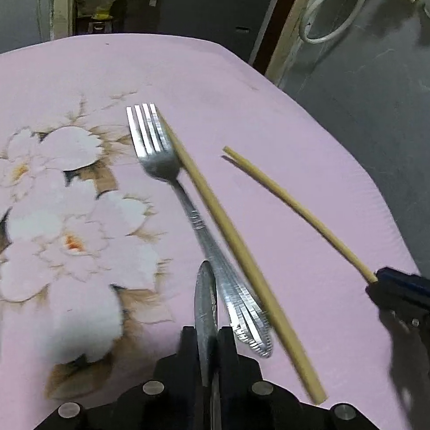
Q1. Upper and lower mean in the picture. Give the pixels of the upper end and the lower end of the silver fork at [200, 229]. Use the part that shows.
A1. [129, 105] and [269, 355]

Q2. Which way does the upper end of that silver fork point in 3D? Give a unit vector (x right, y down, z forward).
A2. [-0.46, -0.77, 0.44]

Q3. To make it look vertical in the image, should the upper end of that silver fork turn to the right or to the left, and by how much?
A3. Turn it 29 degrees right

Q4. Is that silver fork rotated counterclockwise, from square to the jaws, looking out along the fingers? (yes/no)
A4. Yes

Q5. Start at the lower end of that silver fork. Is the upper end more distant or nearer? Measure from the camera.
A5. More distant

